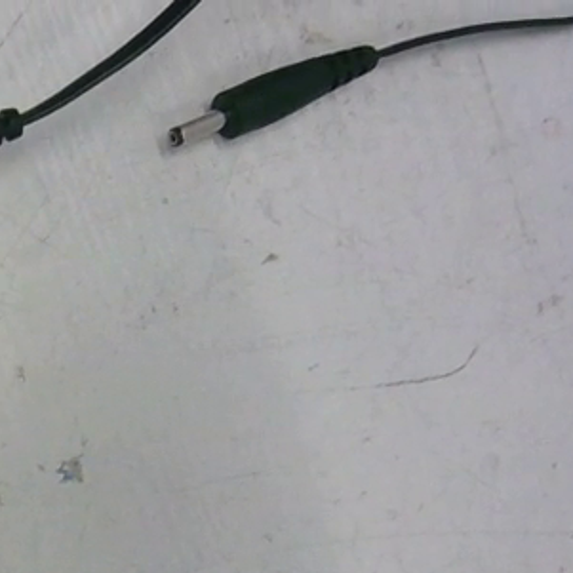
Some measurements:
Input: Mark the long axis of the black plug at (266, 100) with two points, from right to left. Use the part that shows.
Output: (379, 52) and (168, 141)
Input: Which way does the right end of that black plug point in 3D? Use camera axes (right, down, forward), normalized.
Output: (0.84, -0.34, 0.42)
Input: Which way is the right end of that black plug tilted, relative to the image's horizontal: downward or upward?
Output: Up.
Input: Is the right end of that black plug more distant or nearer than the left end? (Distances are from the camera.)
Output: More distant.
